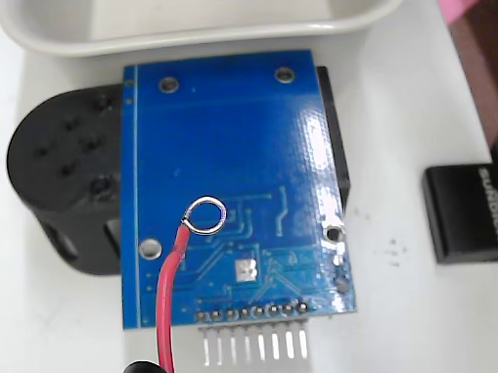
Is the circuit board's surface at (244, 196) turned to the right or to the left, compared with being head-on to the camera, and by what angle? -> To the left by 3 deg
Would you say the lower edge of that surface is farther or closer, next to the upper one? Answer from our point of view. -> Closer
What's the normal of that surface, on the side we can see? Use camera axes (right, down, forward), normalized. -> (-0.04, -0.50, -0.87)
